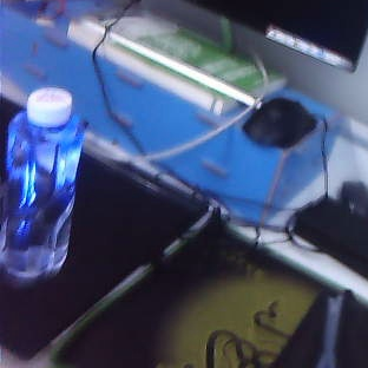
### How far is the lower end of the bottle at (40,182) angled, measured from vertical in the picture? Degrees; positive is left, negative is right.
7

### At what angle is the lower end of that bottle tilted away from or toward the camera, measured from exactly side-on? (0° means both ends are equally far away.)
35° away from the camera

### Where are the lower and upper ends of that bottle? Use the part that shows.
(29,283) and (52,88)

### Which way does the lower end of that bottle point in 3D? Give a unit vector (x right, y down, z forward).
[-0.15, 0.82, 0.55]

